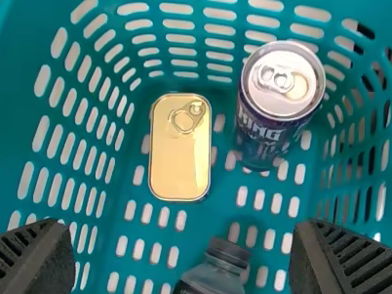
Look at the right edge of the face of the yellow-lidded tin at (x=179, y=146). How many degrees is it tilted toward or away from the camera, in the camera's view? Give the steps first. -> Normal (right, down, forward): (-0.05, -0.25, -0.97)
Result: Toward the camera by 6°
